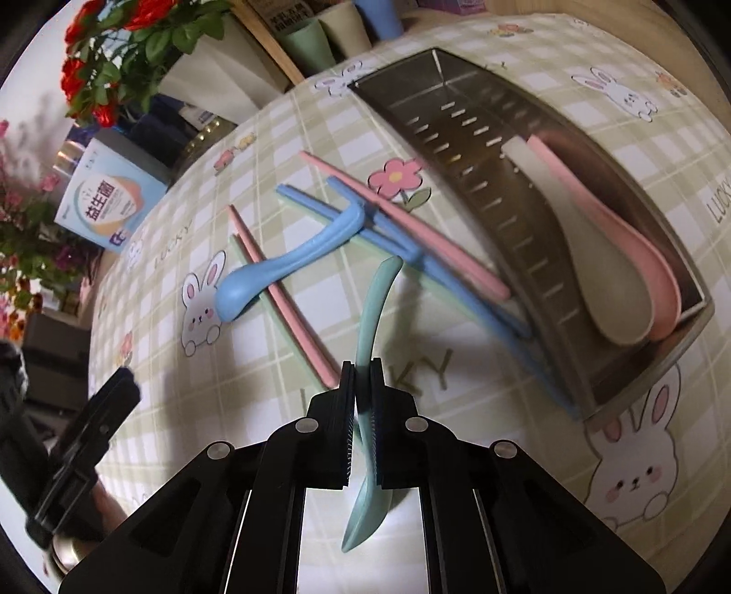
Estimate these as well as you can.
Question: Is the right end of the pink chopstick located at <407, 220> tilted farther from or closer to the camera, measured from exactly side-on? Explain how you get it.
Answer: Ends: right <507, 300>; left <300, 152>
Axis, left to right (right, down, forward): (0.60, 0.63, -0.50)
Result: closer to the camera

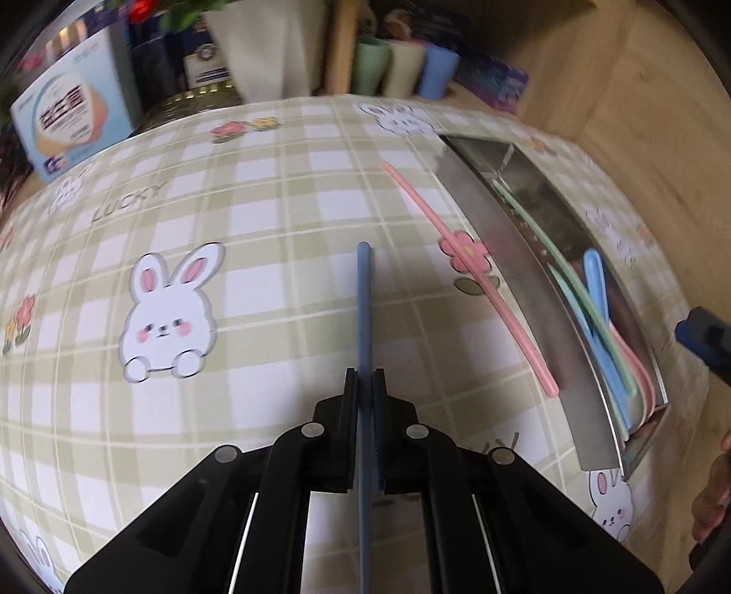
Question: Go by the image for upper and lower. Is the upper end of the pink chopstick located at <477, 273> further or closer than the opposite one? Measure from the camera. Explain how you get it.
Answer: Ends: upper <383, 162>; lower <555, 396>
Axis, lower to upper (right, down, forward): (-0.46, -0.80, 0.39)
Result: further

